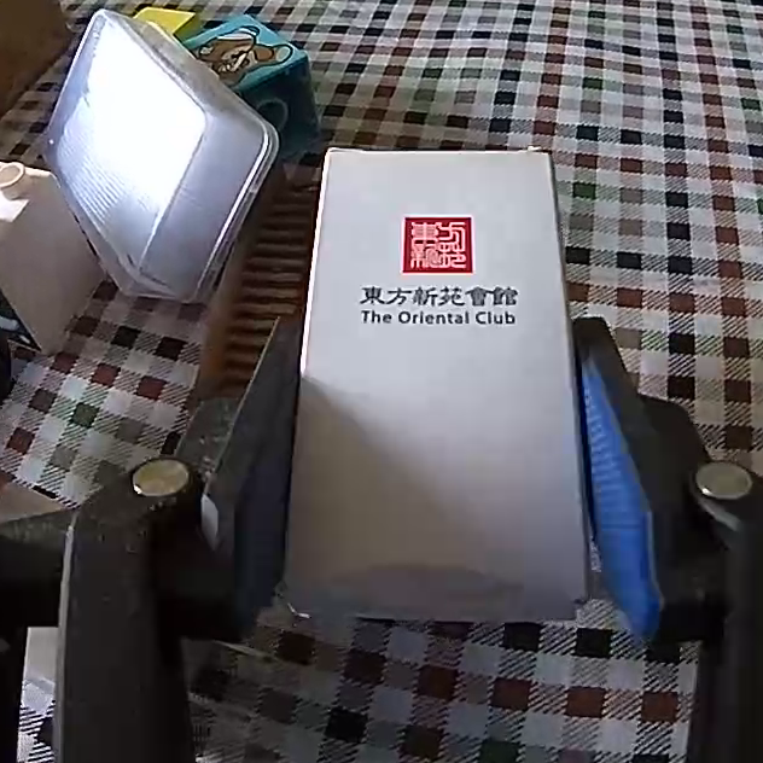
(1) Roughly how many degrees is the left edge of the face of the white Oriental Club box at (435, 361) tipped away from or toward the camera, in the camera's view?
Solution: 1° away from the camera
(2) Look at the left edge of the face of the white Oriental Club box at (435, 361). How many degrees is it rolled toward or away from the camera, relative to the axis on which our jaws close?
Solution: 1° away from the camera
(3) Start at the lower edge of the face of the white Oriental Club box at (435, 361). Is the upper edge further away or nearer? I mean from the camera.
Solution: further away
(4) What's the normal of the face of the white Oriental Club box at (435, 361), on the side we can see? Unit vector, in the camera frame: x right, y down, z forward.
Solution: [-0.08, -0.35, -0.93]
